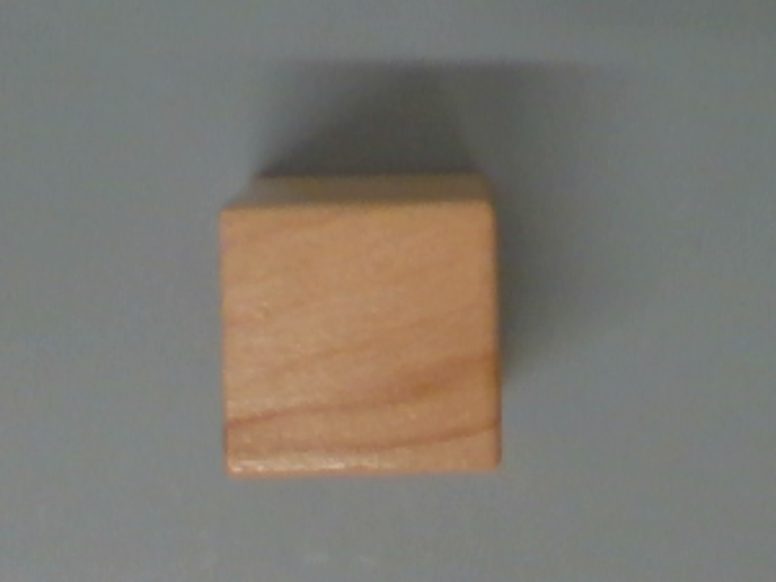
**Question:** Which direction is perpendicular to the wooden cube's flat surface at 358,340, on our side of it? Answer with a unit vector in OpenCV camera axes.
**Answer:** [-0.04, 0.19, -0.98]

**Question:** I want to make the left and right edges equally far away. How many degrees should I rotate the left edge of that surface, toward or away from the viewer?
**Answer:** turn it 3 deg toward the viewer

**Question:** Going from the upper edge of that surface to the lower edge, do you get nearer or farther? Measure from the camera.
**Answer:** farther

